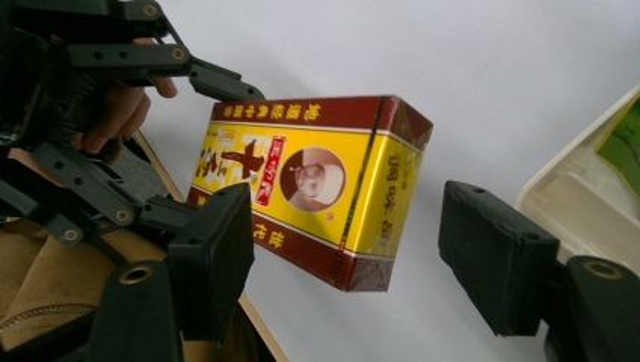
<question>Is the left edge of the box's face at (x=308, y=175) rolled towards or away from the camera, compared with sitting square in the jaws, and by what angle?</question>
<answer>43 degrees away</answer>
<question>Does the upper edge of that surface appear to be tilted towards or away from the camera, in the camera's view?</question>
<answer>away</answer>
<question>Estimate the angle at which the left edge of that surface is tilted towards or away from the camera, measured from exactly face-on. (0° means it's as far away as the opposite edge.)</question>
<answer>45 degrees away</answer>
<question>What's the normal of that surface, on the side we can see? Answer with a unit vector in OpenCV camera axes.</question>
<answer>[-0.67, -0.17, -0.72]</answer>
